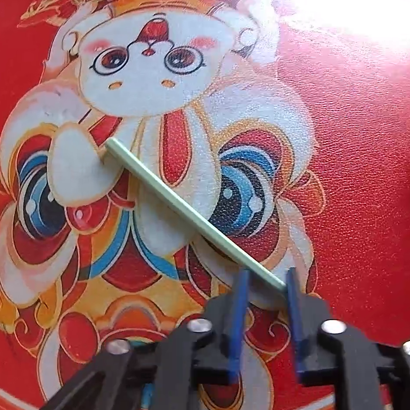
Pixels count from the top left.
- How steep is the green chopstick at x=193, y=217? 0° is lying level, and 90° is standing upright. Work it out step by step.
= Ends: right x=284, y=291; left x=107, y=139
Axis, left to right (right, down, forward): [0.76, 0.63, -0.17]
Up: [0.05, -0.27, -0.96]
Result: 1 deg
